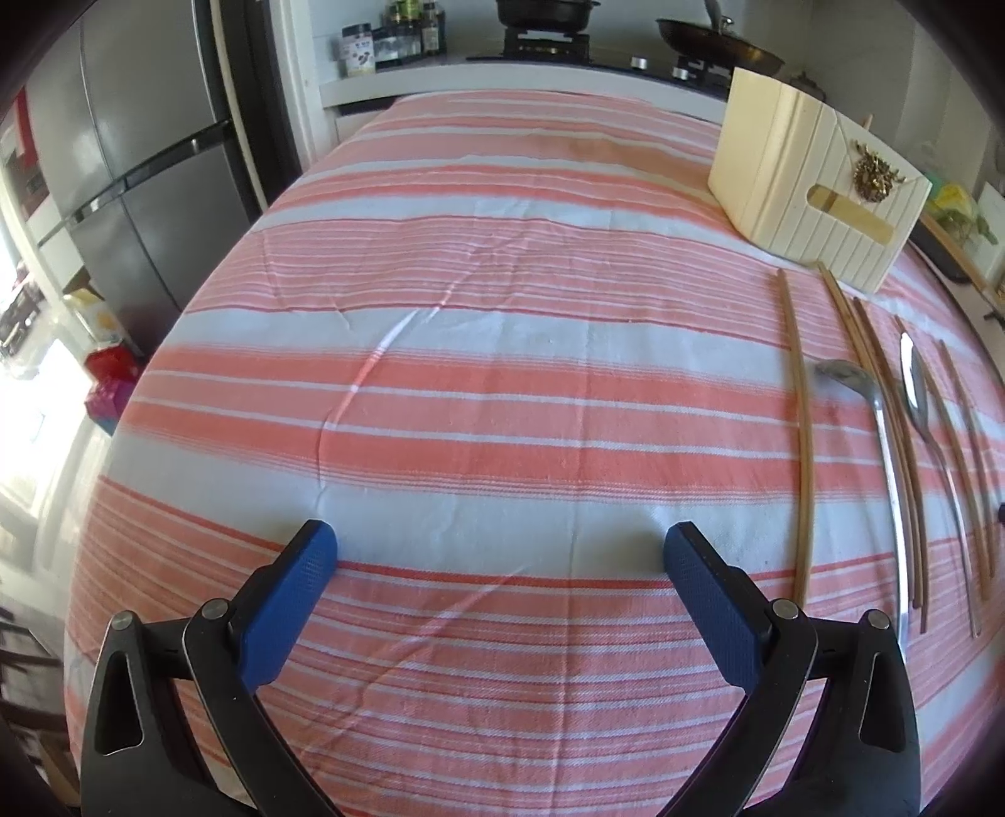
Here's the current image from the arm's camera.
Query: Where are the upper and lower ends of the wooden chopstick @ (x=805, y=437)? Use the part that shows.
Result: (x=778, y=269) and (x=796, y=607)
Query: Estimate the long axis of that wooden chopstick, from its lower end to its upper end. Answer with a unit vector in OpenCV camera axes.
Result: [0.40, -0.76, 0.52]
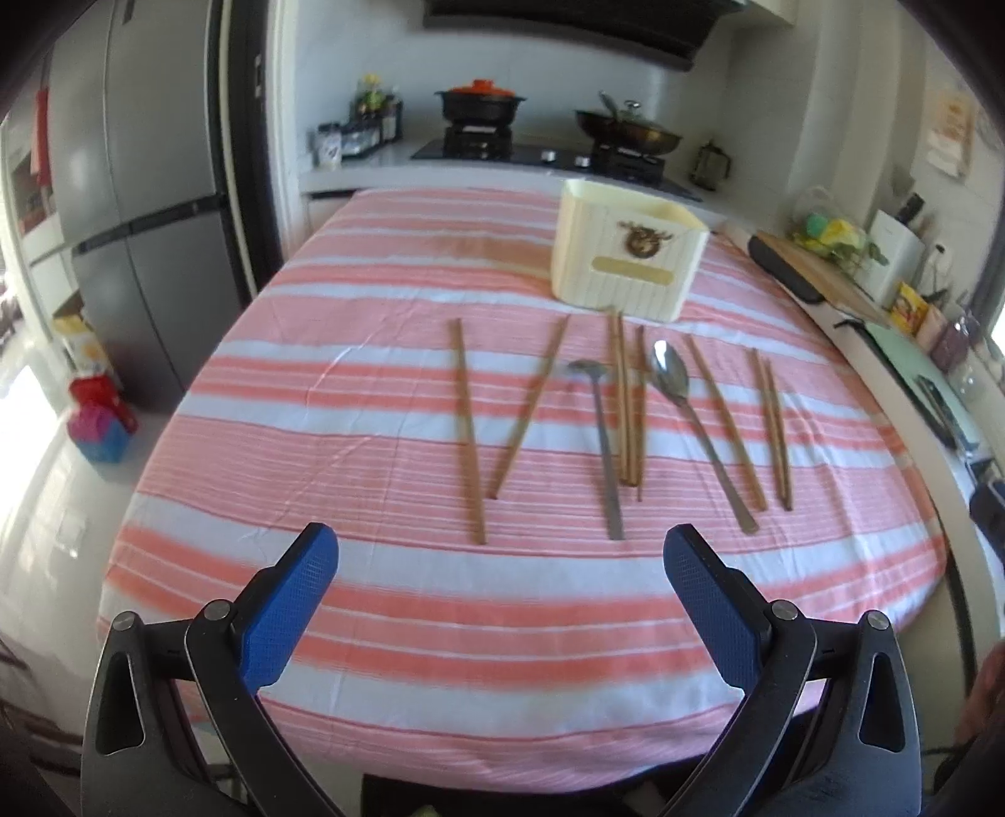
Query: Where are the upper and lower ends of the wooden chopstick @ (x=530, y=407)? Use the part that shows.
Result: (x=567, y=315) and (x=492, y=498)
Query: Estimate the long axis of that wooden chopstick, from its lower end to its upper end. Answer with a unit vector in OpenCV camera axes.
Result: [0.32, -0.66, 0.68]
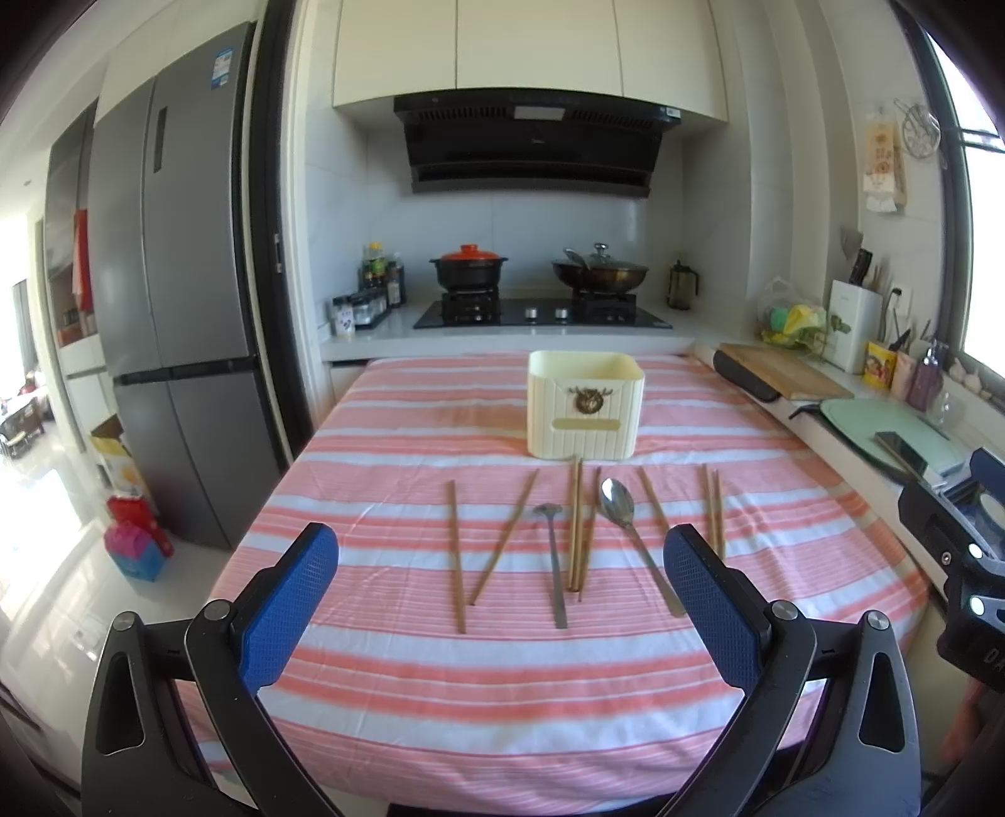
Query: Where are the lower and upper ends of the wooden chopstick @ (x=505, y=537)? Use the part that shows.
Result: (x=471, y=604) and (x=537, y=469)
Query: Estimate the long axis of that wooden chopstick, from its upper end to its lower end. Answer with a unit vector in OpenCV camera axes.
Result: [-0.33, 0.41, -0.85]
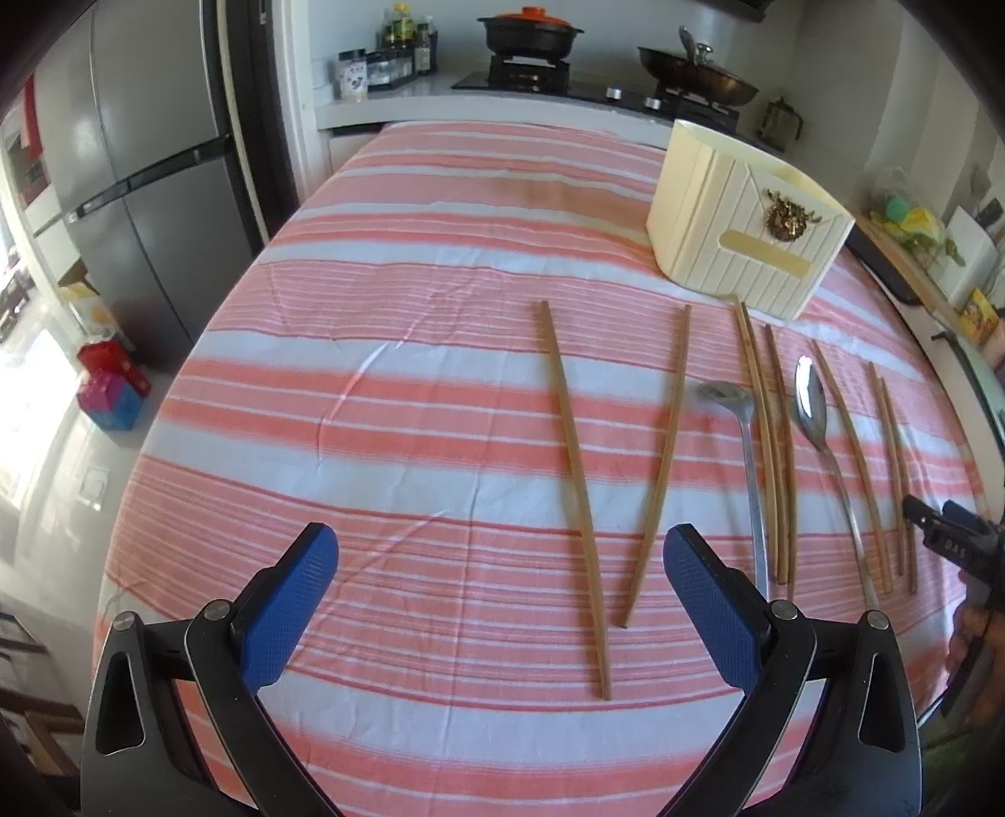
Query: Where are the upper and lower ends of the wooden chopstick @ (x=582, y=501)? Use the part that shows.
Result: (x=543, y=301) and (x=608, y=700)
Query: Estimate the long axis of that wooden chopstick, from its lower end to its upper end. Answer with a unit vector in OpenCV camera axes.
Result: [-0.07, -0.82, 0.57]
